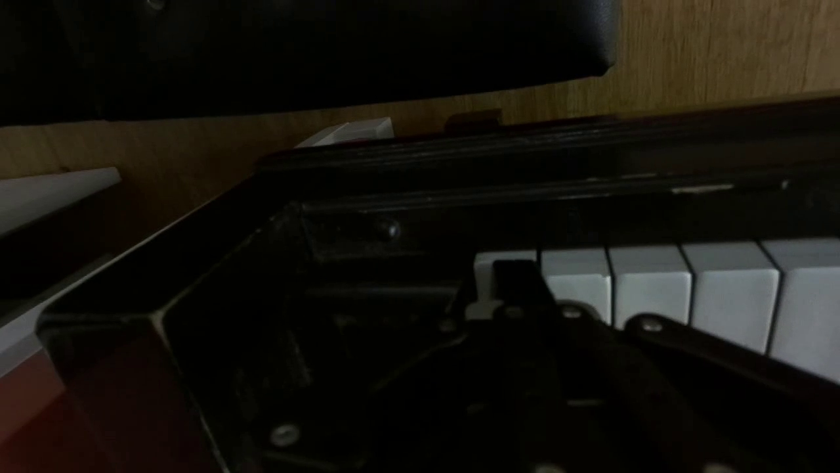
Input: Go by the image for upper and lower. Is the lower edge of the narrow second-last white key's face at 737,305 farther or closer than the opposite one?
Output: farther
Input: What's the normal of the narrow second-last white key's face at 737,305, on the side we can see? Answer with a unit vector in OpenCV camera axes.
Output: [-0.21, 0.44, -0.87]
